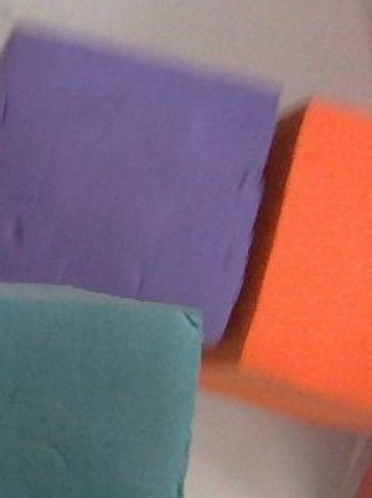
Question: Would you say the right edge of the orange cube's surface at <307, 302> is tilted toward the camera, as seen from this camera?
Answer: no

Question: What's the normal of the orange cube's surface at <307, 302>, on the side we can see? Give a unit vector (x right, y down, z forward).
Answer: x=0.39, y=-0.16, z=-0.91

